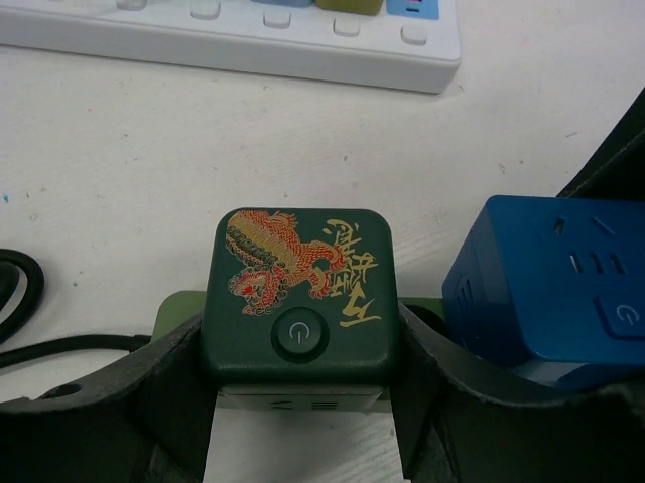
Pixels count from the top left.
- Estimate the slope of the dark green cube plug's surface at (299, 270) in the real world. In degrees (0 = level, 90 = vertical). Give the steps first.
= Normal (right, down, forward): x=0.02, y=-0.47, z=-0.88
Up: x=0.10, y=-0.34, z=-0.94
Result: 10 degrees.
